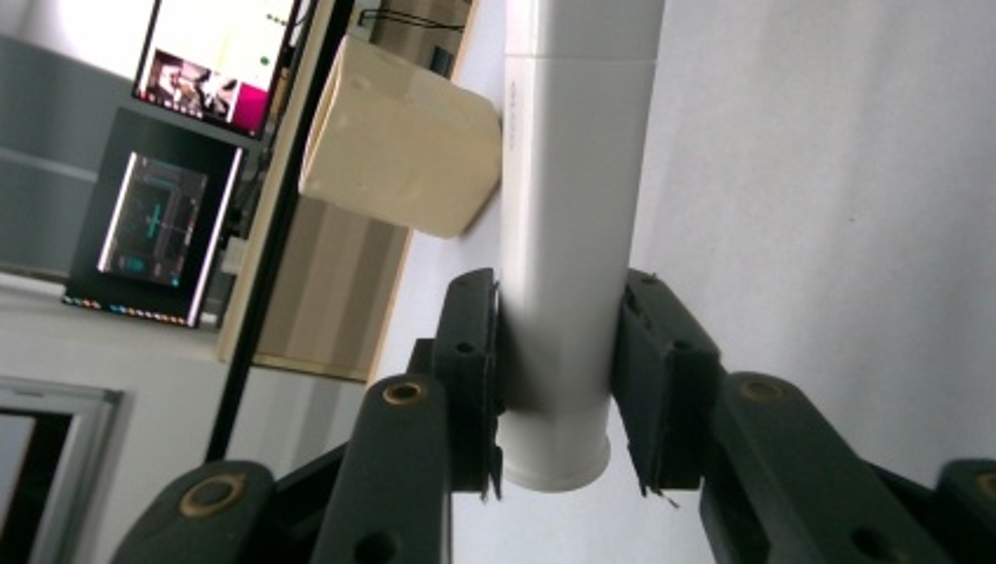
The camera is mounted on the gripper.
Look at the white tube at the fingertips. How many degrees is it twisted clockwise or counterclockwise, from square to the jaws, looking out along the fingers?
clockwise by 1°
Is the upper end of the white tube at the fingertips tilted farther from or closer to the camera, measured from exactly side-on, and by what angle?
closer to the camera by 19°
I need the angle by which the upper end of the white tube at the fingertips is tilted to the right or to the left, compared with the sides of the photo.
to the right by 3°
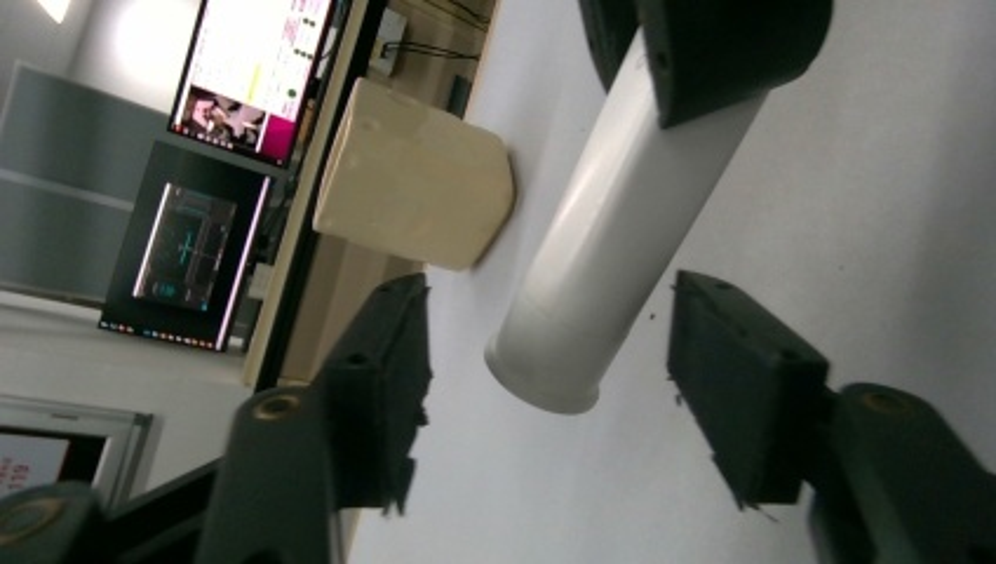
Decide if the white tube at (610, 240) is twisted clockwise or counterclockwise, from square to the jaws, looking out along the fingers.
clockwise
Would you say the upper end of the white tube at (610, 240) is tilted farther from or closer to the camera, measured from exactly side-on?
closer to the camera
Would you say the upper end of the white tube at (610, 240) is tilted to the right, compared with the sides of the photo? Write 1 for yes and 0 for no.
1
